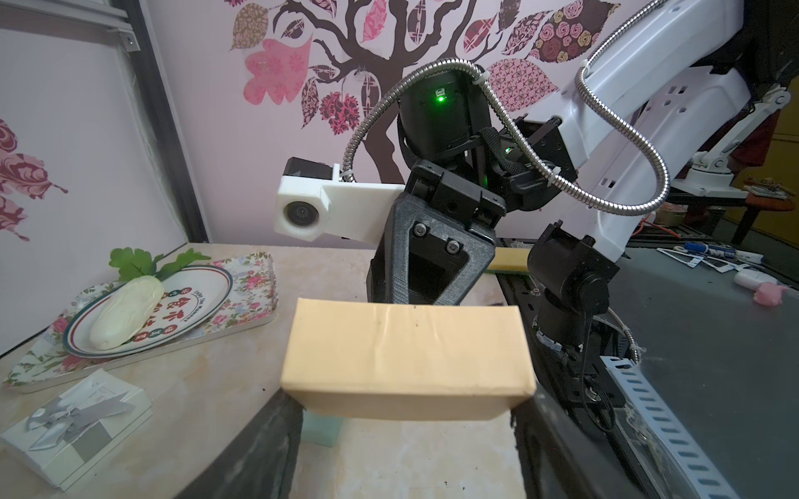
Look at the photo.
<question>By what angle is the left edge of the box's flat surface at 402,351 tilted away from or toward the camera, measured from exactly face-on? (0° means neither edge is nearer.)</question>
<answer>Toward by 3 degrees.</answer>
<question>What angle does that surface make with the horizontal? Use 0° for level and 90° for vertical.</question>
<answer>30 degrees.</answer>
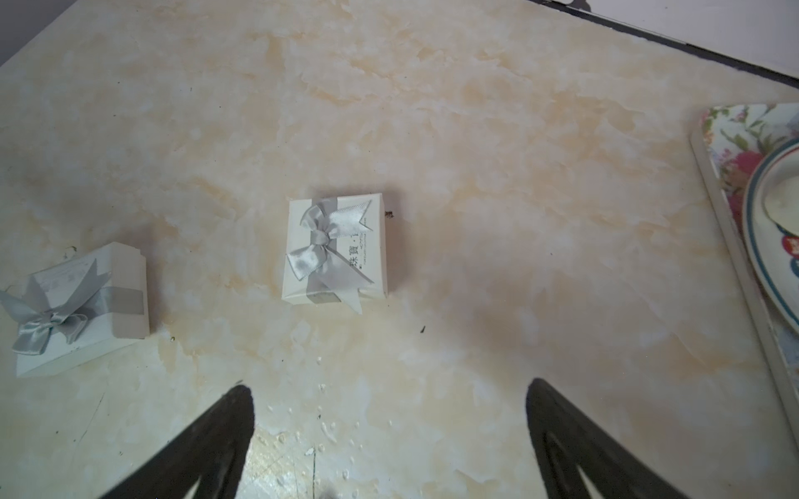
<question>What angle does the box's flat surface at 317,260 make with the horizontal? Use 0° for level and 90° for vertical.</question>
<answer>1 degree.</answer>
